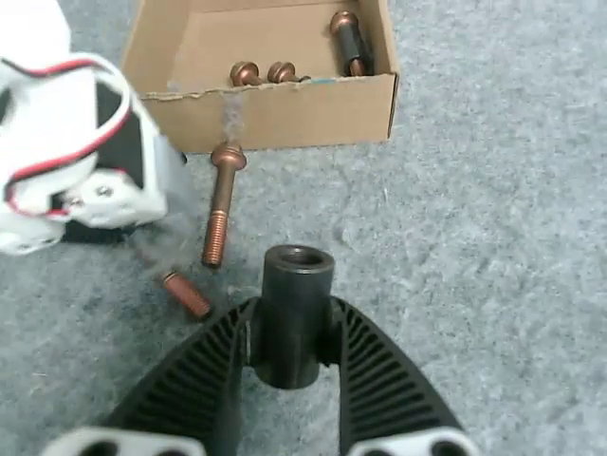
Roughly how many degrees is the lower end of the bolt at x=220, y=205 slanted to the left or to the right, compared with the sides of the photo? 9 deg left
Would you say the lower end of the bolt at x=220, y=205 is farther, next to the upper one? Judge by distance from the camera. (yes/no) no
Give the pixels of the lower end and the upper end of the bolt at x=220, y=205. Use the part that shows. x=210, y=267 and x=230, y=143
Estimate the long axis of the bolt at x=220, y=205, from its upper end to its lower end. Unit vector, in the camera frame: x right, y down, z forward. [-0.05, 0.89, -0.46]
